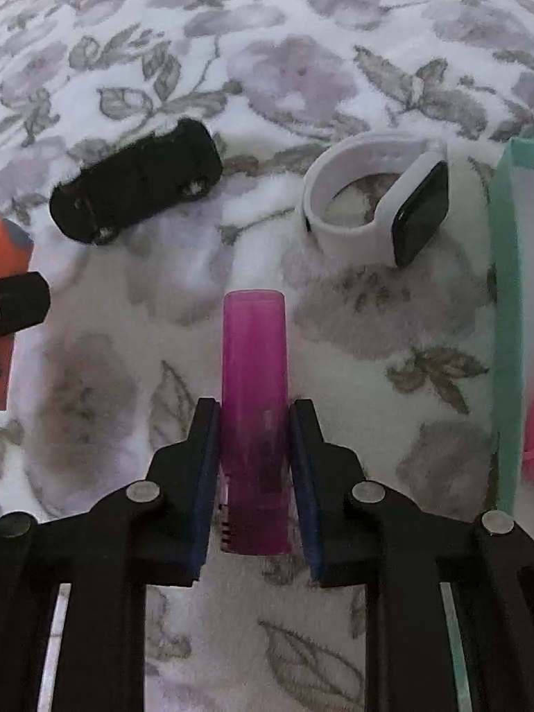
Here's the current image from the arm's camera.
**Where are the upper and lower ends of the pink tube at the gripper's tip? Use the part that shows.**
(255, 290) and (255, 556)

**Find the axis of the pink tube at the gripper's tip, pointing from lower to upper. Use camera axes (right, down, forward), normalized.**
[-0.01, -0.98, 0.22]

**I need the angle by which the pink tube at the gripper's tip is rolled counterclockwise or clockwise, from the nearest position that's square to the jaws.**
0 degrees

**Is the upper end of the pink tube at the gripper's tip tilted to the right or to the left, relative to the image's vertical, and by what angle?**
0 degrees

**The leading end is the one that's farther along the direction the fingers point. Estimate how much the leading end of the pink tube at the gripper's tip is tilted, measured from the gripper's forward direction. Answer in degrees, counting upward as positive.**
55

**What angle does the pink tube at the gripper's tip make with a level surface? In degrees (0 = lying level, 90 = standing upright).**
2 degrees

